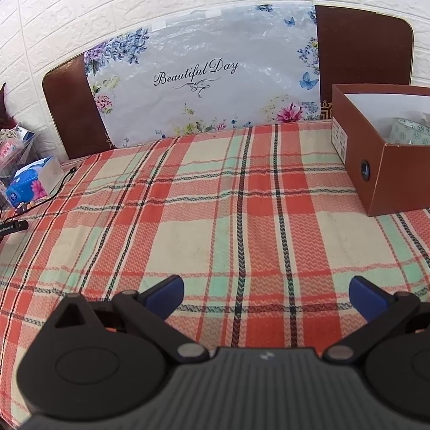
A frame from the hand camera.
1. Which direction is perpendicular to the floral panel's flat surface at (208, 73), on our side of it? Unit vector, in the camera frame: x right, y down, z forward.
(-0.11, 0.67, -0.74)
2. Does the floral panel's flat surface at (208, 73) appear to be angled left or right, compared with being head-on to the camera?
left
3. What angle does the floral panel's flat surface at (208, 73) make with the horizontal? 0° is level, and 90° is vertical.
87 degrees
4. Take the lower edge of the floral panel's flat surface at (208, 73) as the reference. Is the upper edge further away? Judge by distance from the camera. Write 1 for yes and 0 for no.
0
